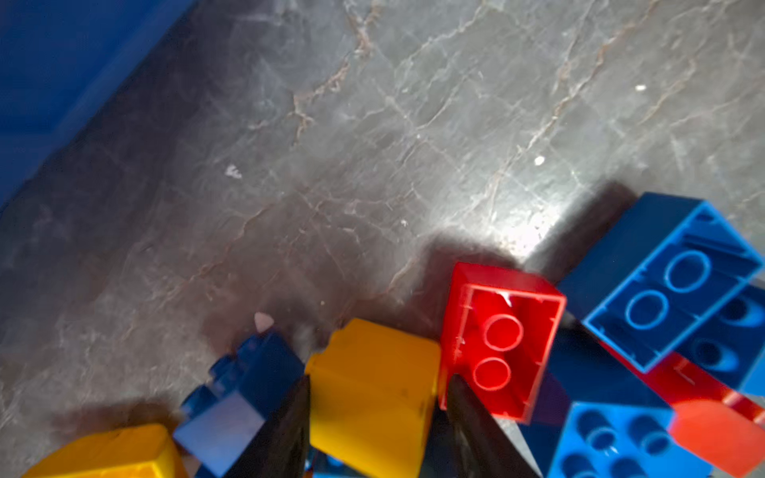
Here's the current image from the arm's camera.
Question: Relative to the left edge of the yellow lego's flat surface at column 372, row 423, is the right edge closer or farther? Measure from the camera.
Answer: Closer

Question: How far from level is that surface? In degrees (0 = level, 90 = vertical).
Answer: 17 degrees

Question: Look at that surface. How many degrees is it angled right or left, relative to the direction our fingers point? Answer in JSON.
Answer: {"direction": "left", "degrees": 15}

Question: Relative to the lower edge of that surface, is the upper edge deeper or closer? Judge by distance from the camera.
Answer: Closer

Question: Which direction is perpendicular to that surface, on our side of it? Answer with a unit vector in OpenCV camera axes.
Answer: [-0.21, 0.07, -0.97]

